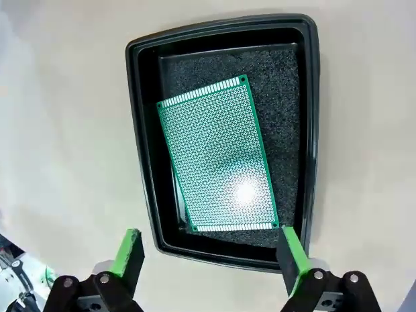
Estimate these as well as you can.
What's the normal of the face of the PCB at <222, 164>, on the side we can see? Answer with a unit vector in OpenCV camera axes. [-0.37, 0.25, -0.89]
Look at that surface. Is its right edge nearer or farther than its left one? nearer
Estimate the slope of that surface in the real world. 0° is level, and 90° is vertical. 1°
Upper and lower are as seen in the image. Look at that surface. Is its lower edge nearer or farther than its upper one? farther
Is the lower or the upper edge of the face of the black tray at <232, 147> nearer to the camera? upper
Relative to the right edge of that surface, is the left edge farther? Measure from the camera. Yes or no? yes
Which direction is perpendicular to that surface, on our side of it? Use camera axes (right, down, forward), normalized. [-0.35, 0.24, -0.90]
